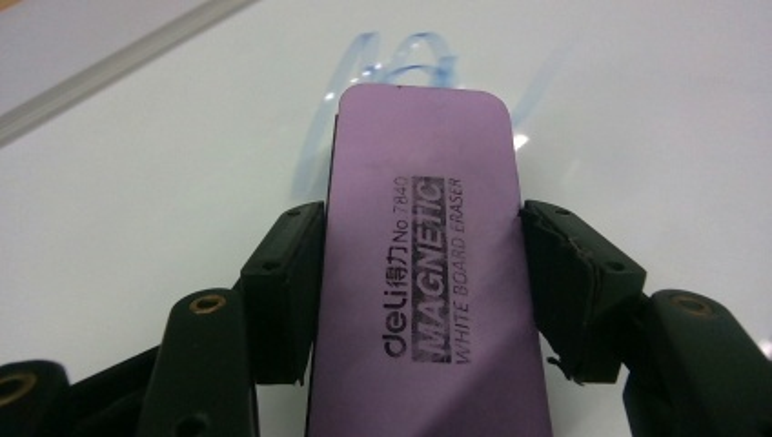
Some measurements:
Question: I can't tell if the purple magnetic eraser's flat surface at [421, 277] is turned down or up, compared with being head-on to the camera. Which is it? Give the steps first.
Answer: Normal (right, down, forward): (0.05, -0.43, -0.90)
Result: Up

